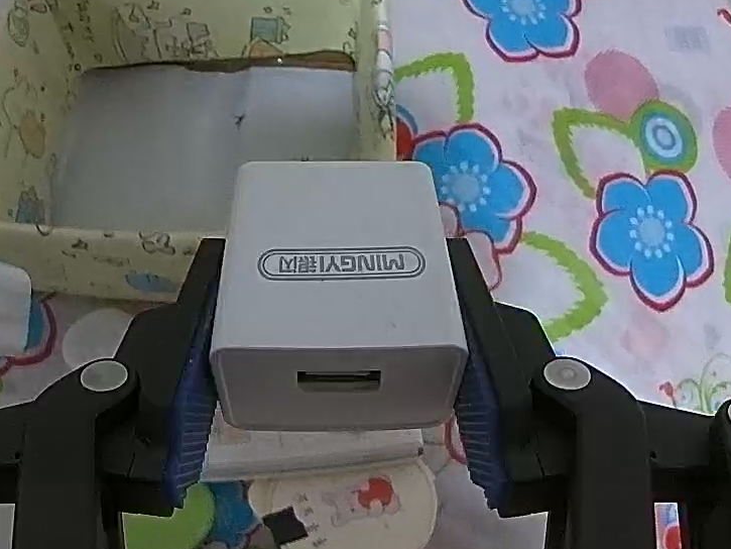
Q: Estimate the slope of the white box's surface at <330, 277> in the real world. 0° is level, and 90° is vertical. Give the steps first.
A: Normal (right, down, forward): (0.04, -0.59, -0.81)
Up: (0.02, -0.29, -0.96)
Result: 20 deg
